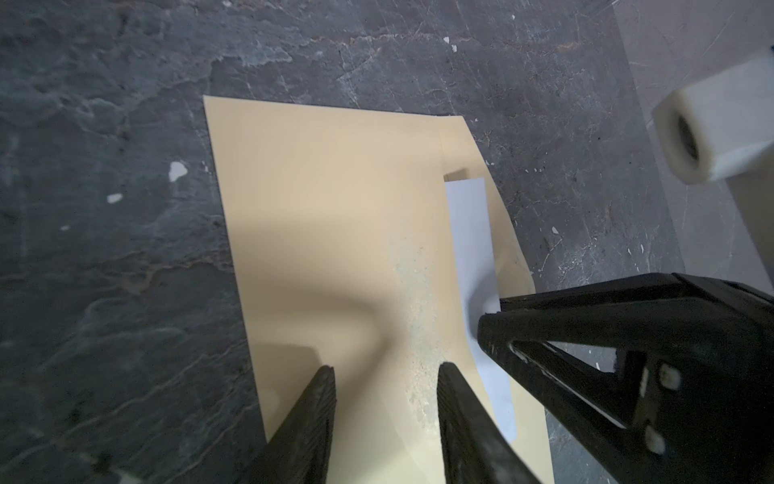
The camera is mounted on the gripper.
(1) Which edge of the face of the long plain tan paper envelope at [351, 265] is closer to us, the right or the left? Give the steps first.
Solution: Normal (right, down, forward): [0.52, -0.15, -0.84]
Result: the left edge
